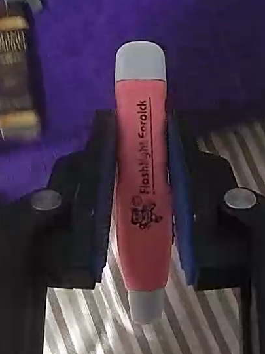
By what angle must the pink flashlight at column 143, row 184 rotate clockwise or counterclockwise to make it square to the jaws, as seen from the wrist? turn it 1 degree CW
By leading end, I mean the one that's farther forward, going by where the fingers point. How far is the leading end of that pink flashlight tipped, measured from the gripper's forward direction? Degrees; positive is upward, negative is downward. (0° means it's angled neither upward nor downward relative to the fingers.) 48
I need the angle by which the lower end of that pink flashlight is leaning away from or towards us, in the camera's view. 4 degrees towards
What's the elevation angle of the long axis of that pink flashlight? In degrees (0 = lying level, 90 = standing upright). 7 degrees
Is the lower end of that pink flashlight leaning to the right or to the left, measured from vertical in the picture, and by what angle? 1 degree right
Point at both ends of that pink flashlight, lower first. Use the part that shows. column 145, row 324 and column 141, row 41
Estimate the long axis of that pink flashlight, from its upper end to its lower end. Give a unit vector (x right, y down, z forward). [0.01, 1.00, -0.07]
